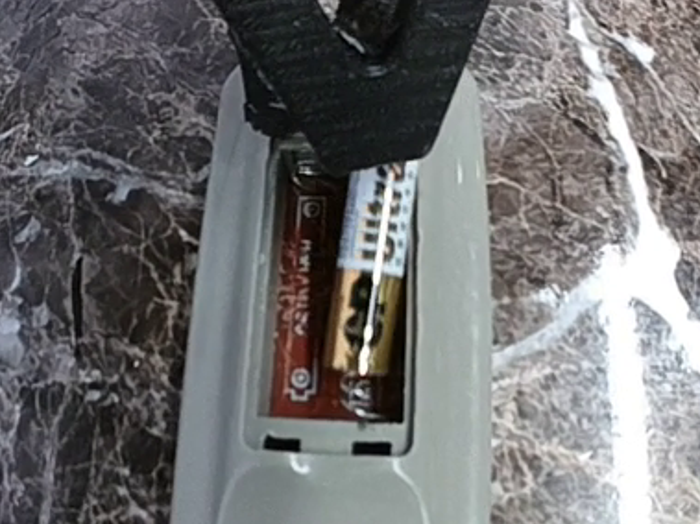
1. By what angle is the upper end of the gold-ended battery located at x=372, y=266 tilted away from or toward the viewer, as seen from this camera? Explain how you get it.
Ends: upper x=386, y=158; lower x=356, y=375
Axis, lower to upper (right, down, forward): (0.14, -0.99, 0.06)
Result: Away from the viewer by 3 degrees.
